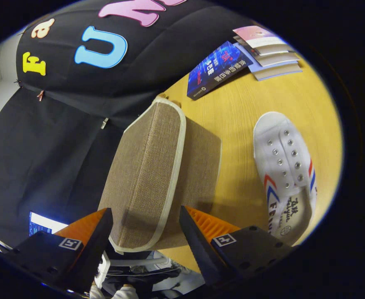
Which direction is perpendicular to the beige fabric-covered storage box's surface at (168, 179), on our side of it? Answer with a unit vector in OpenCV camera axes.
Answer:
(0.69, -0.15, -0.71)
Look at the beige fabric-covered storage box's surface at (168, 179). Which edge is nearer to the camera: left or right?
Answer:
The left edge.
